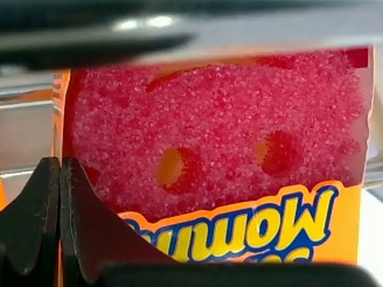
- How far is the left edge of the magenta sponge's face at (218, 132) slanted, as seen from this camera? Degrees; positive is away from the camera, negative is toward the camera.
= -27
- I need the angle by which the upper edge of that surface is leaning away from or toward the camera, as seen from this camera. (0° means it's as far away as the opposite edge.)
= toward by 7°
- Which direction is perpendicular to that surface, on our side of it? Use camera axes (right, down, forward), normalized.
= x=0.41, y=0.12, z=-0.90
